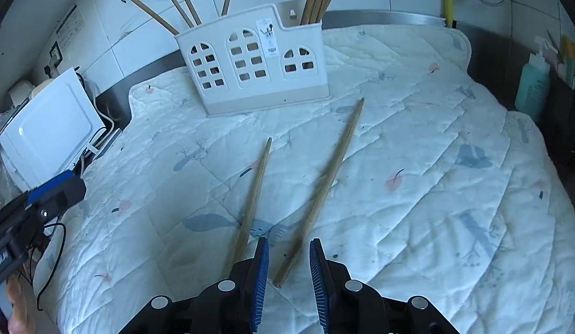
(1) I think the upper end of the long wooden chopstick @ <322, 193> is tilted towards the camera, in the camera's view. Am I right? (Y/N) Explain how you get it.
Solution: Ends: upper <362, 97>; lower <277, 287>
Axis, lower to upper (right, down, forward): (0.42, -0.67, 0.61)
Result: N
